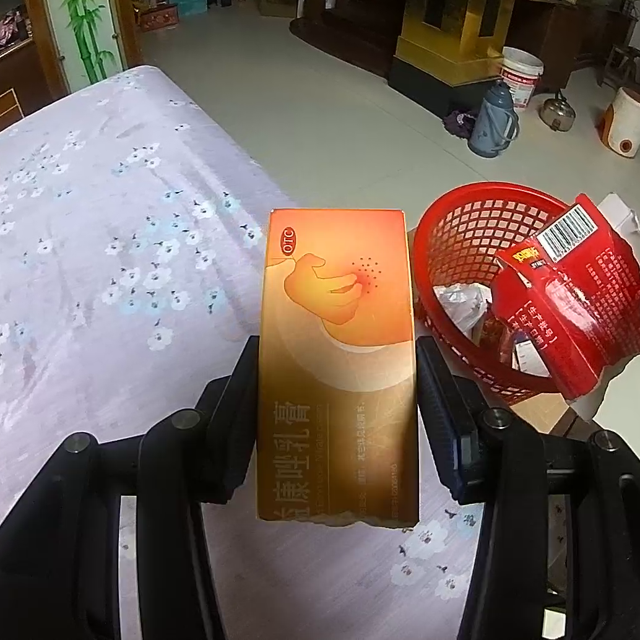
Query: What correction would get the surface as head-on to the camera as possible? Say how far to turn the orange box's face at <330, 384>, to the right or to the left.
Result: Turn it 2° to the left.
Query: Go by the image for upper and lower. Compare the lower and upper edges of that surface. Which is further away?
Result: The upper edge.
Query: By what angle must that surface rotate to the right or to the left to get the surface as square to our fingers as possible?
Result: Turn it 4° to the left.
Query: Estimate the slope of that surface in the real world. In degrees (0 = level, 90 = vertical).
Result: 13°.
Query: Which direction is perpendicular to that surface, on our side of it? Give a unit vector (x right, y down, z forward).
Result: x=0.01, y=-0.31, z=-0.95
